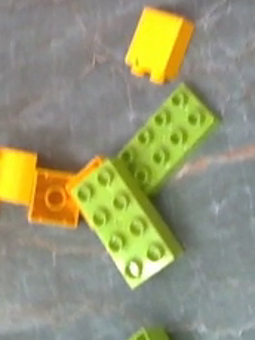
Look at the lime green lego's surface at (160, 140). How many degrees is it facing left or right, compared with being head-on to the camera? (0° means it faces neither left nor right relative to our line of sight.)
left by 29 degrees

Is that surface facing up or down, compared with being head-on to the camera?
up

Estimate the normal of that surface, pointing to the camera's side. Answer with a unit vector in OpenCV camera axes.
x=-0.52, y=-0.11, z=-0.84

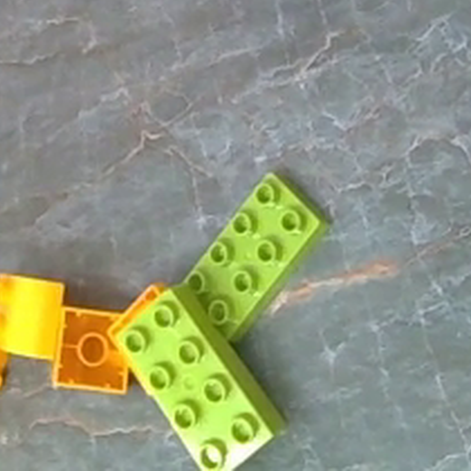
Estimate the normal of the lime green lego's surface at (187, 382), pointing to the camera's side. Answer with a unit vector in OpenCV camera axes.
x=-0.32, y=0.05, z=-0.95

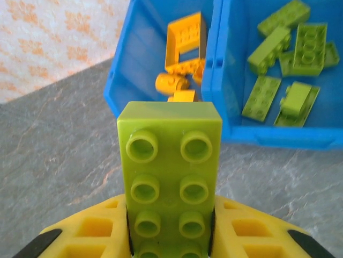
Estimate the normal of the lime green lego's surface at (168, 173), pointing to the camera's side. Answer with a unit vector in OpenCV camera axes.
x=-0.03, y=0.34, z=-0.94

